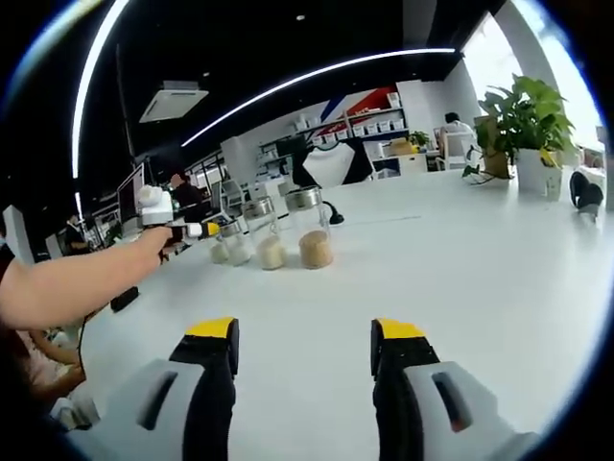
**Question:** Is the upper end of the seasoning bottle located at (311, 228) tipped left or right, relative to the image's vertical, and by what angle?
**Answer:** 10° left

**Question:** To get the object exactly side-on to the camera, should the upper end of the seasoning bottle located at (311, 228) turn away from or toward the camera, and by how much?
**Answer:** turn it 18° away from the camera

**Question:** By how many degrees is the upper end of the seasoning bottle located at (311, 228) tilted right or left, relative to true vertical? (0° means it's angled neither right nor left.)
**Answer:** 4° right

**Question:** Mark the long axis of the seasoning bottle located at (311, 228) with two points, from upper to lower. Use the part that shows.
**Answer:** (304, 188) and (318, 268)

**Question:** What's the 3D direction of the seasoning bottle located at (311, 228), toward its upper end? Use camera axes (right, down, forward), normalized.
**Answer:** x=-0.18, y=-0.94, z=-0.30

